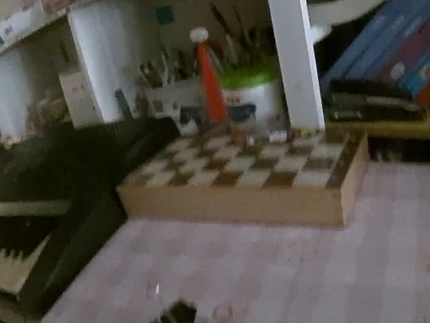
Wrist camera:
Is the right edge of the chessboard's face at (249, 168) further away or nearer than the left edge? Nearer
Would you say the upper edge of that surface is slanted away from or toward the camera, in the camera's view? Away from the camera
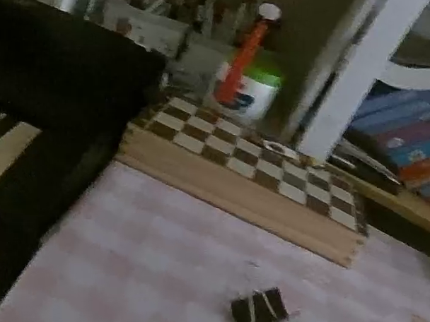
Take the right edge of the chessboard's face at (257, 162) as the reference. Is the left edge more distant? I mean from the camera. No
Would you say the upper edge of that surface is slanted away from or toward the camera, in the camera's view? Away from the camera
